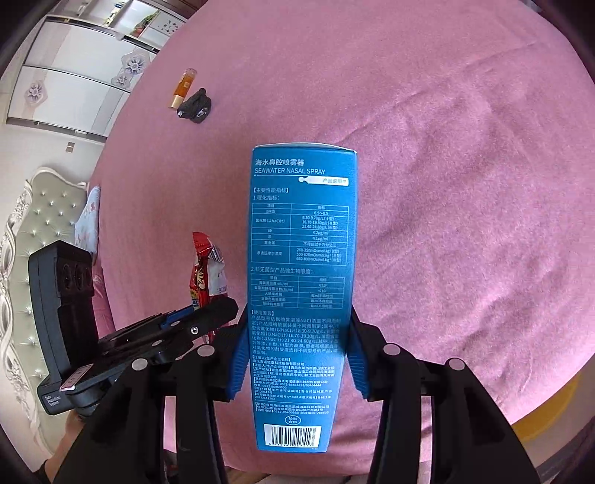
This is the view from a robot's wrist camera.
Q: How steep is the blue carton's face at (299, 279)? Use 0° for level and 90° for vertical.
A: 27°
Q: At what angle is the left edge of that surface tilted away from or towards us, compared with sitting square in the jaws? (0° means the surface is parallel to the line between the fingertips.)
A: away by 4°
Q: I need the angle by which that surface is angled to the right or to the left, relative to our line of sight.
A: left by 4°
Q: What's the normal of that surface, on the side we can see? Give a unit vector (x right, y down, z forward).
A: (-0.07, 0.03, -1.00)
